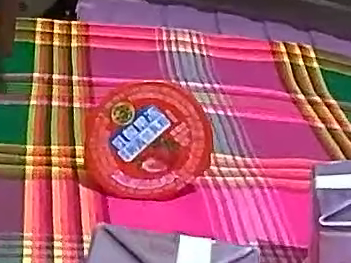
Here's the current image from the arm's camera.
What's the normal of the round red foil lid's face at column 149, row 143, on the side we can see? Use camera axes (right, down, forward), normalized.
x=0.18, y=0.14, z=-0.97

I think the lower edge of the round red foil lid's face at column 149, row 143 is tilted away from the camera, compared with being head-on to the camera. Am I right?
yes

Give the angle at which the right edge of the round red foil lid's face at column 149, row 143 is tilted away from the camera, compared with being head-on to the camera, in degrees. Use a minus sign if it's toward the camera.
8

